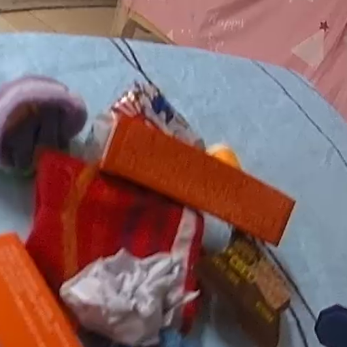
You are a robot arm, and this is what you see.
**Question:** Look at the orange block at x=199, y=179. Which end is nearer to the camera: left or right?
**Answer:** the left end

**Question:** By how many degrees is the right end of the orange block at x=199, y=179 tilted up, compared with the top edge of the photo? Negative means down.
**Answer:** -26

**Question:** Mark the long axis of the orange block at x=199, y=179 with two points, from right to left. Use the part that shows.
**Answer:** x=287, y=225 and x=108, y=139

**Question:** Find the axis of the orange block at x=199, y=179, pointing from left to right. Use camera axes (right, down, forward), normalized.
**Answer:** [0.89, 0.38, 0.26]

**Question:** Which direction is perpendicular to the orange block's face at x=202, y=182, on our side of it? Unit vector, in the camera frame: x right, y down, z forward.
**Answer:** [0.28, 0.01, -0.96]

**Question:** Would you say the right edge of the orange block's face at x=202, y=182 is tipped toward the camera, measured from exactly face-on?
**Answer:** no

